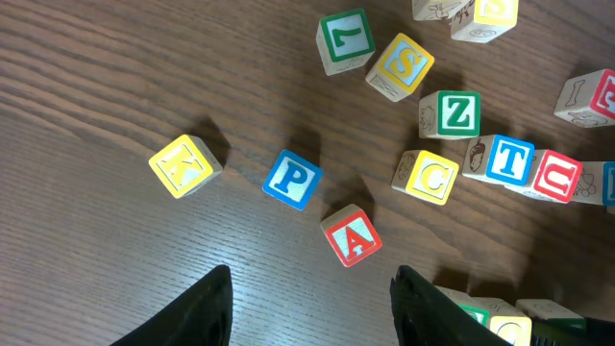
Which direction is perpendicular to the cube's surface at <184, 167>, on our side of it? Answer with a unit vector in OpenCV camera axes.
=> [0.08, 0.03, -1.00]
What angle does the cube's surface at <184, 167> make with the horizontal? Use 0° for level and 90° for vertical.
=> 1°
